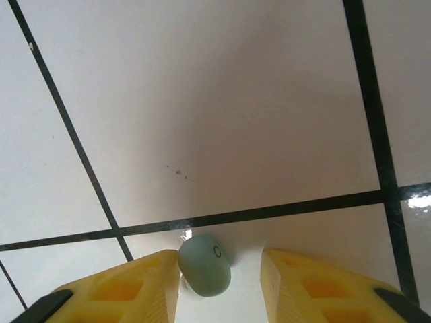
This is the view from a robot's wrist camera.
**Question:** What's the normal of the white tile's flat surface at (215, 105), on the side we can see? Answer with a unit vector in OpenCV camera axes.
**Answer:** [-0.34, 0.31, -0.89]

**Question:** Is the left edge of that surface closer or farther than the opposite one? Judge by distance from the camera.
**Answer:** farther

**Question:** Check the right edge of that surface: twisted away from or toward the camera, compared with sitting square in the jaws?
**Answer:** toward

